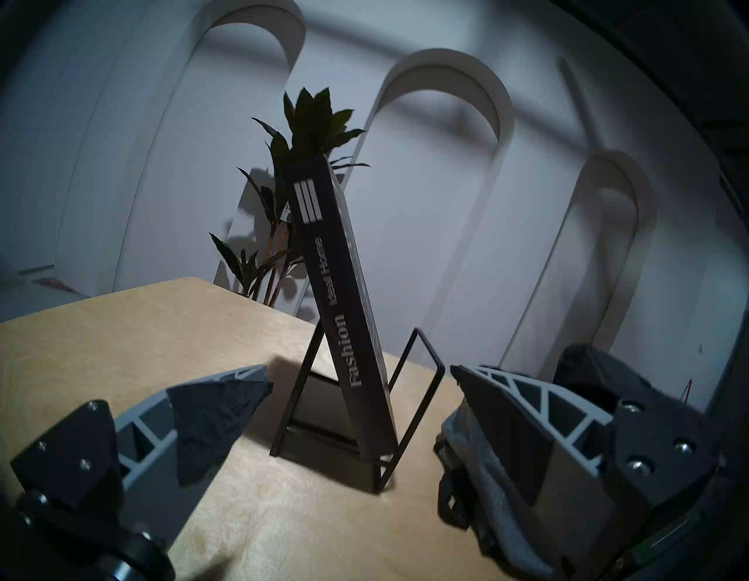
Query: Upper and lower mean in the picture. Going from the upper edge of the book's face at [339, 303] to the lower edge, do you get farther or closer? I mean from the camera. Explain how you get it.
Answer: Normal (right, down, forward): [0.02, 0.16, -0.99]
Result: Farther.
